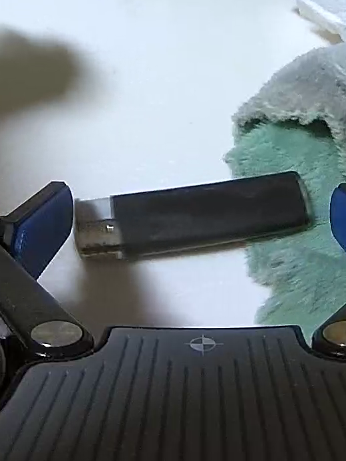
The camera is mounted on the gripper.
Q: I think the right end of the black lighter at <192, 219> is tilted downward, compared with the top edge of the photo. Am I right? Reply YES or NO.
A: NO
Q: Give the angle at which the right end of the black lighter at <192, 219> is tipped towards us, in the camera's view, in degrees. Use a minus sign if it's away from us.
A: -4
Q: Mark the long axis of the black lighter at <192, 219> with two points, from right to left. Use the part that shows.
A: <309, 199> and <74, 233>
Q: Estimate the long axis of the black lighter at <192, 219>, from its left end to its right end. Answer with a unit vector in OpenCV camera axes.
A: x=0.99, y=-0.14, z=0.02
